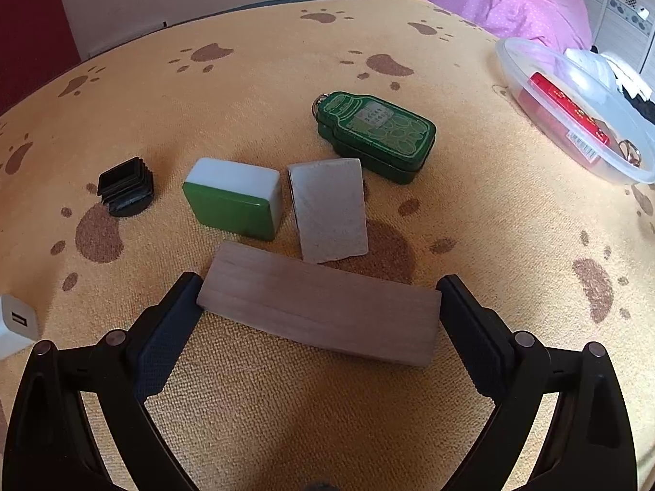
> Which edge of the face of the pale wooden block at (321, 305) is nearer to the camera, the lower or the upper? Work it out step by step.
Normal (right, down, forward): x=0.03, y=-0.37, z=-0.93
Result: the lower edge
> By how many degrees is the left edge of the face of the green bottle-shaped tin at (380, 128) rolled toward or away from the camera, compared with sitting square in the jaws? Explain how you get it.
Normal (right, down, forward): x=0.07, y=-0.43, z=-0.90
Line between the fingertips: x=1.00, y=0.00, z=0.04
Result: toward the camera by 2°
